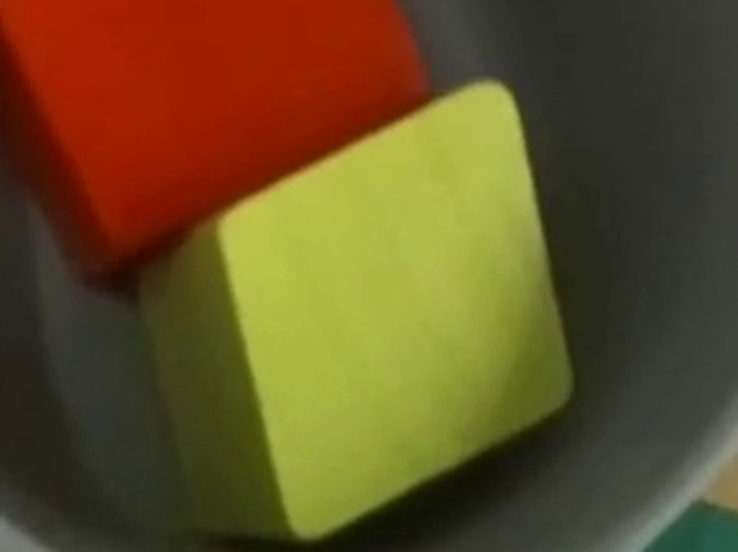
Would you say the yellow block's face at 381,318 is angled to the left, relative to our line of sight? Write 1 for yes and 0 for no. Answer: 0
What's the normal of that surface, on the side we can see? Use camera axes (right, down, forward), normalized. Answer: x=0.30, y=-0.12, z=-0.94
